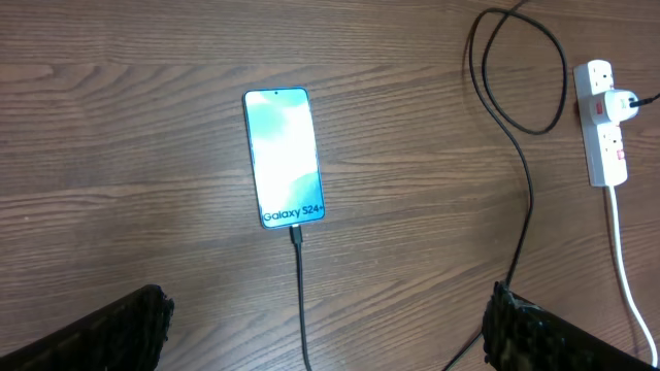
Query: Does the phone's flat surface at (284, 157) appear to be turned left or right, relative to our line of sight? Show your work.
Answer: Normal (right, down, forward): x=0.31, y=-0.04, z=-0.95
Result: Right
